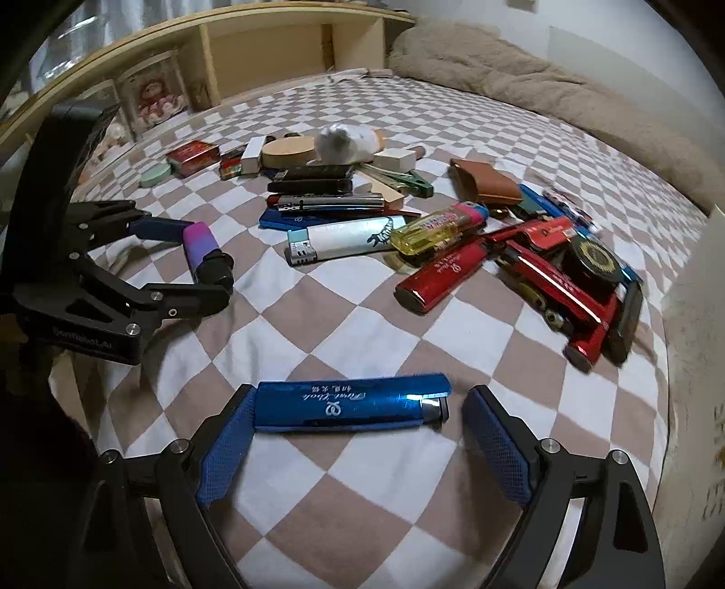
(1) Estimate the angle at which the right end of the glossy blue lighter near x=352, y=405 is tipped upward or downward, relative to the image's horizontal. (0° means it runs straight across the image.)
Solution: 3 deg upward
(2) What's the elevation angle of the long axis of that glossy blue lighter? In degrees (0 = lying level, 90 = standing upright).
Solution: 1 deg
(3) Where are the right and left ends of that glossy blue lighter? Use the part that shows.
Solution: x=451, y=396 and x=253, y=407
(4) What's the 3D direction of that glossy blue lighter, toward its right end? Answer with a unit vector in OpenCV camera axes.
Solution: [1.00, -0.05, 0.05]
